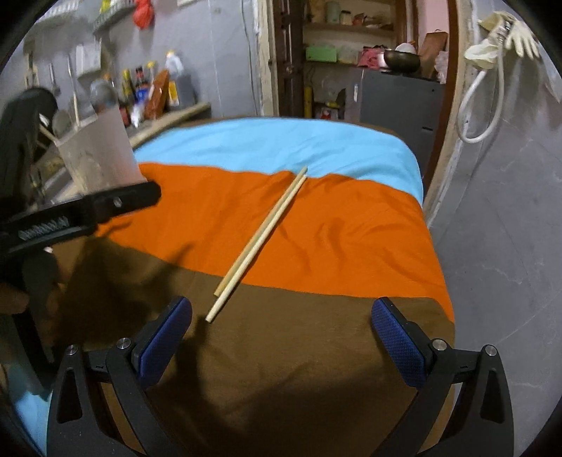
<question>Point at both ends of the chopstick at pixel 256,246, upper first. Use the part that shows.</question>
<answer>307,171 and 207,322</answer>
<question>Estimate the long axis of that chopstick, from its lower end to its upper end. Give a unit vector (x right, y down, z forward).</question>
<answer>[0.39, -0.63, 0.67]</answer>
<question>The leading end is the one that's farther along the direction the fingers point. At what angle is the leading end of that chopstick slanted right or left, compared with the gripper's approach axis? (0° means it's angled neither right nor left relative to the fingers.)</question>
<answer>right by 26°</answer>
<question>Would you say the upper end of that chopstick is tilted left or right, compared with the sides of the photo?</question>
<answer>right</answer>
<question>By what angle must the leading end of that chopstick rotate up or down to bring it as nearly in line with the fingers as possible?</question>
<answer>turn it down by 30°</answer>
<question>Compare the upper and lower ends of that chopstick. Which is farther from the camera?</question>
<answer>upper</answer>
